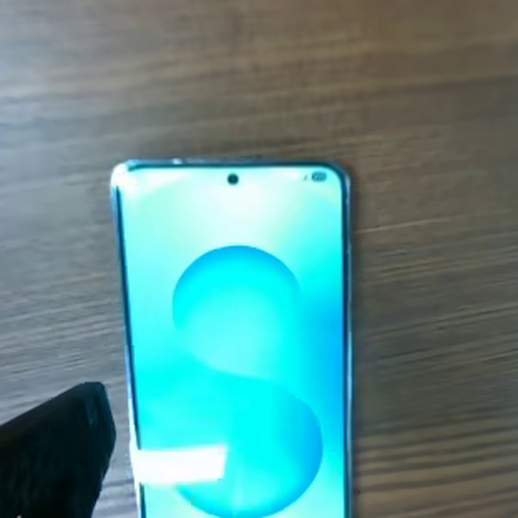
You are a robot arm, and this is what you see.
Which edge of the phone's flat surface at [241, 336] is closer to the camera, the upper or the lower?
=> The upper edge.
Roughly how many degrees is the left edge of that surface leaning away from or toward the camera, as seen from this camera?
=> Away from the camera by 6°.
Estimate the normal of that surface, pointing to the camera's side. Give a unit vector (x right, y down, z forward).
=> (-0.07, 0.23, -0.97)
